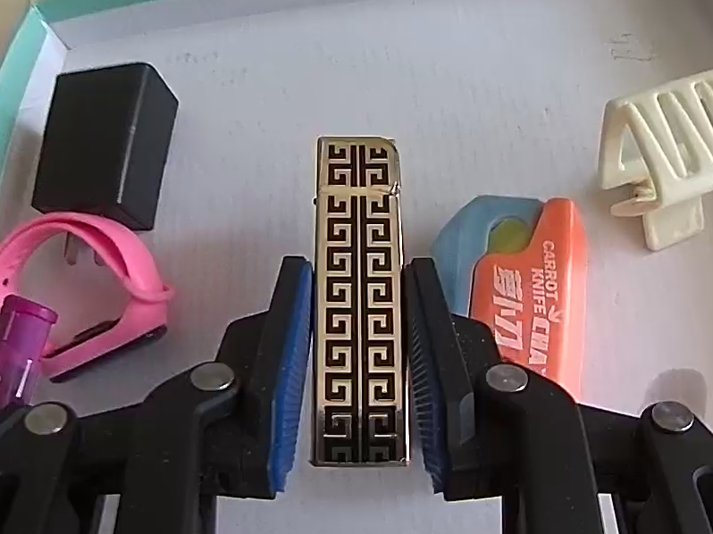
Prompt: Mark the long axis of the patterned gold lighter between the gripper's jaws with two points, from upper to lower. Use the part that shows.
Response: (x=357, y=137) and (x=358, y=466)

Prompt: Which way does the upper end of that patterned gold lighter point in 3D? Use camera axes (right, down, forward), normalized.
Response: x=0.00, y=-0.93, z=0.37

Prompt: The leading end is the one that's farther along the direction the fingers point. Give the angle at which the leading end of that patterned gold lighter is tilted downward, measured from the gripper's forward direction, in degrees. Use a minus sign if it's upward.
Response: -39

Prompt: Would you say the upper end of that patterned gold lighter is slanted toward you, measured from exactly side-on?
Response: No

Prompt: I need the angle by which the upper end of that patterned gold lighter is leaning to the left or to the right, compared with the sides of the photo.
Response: 0 deg

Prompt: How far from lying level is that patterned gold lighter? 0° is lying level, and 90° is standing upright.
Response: 4 deg

